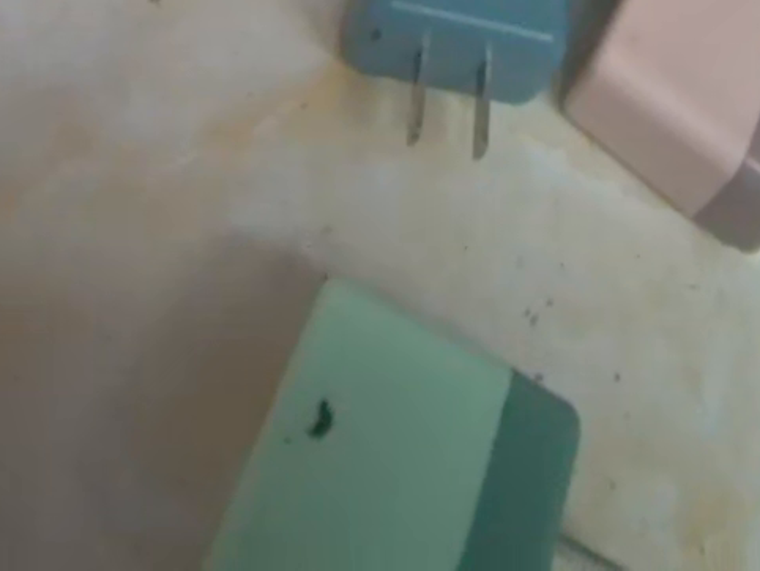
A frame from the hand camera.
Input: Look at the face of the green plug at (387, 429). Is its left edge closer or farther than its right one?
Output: Closer.
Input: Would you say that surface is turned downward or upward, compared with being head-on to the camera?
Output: Up.
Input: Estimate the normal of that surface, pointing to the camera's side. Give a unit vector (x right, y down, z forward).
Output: (0.13, -0.29, -0.95)
